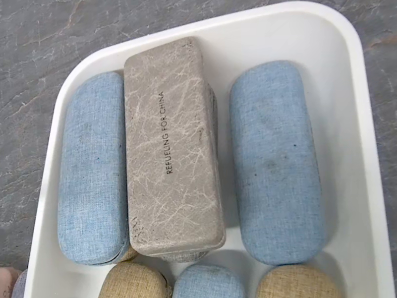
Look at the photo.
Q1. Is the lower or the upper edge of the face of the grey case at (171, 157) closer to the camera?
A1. lower

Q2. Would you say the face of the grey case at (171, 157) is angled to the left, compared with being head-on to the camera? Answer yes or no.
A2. yes

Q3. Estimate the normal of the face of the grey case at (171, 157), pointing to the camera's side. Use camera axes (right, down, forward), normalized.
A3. x=-0.23, y=-0.42, z=-0.88

